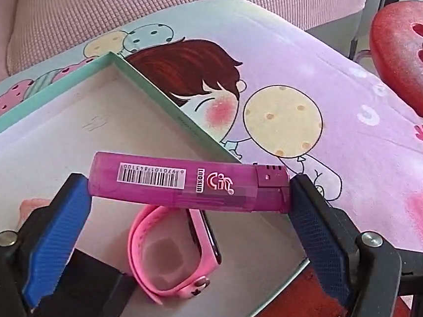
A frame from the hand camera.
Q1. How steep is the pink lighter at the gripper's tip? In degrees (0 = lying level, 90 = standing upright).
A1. 9°

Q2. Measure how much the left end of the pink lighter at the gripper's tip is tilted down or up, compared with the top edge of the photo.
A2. Up by 6°

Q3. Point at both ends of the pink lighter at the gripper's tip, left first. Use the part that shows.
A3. (89, 172) and (291, 192)

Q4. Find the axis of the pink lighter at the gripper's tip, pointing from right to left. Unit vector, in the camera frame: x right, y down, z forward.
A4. [-1.00, -0.09, -0.02]

